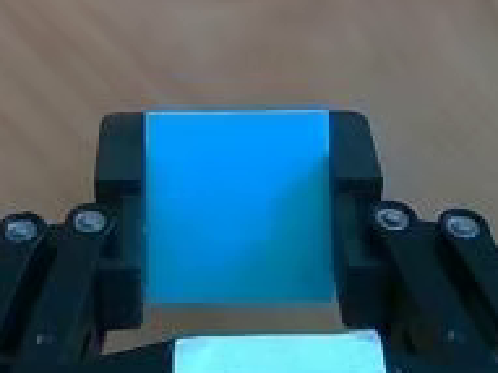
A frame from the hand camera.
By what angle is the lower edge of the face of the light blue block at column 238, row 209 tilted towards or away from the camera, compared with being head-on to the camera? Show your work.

Normal (right, down, forward): x=0.01, y=-0.01, z=-1.00
Result: away from the camera by 1°

